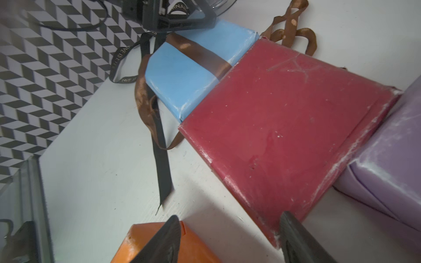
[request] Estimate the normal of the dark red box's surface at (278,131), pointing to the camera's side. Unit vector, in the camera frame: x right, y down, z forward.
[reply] x=-0.38, y=-0.42, z=-0.82
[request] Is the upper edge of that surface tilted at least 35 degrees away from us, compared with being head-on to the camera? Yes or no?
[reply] no
